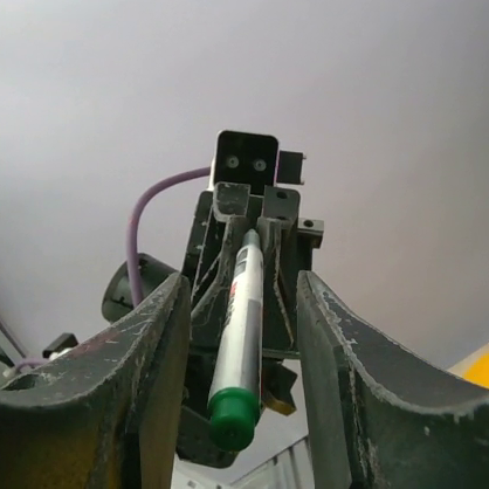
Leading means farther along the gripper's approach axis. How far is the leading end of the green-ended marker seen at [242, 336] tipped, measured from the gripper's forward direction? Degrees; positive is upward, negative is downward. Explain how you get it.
Ends: upper [253, 230]; lower [231, 451]
Axis, lower to upper (right, down, forward): x=0.05, y=-0.33, z=0.94
Fingers: x=0.02, y=-0.80, z=0.60
Result: -34

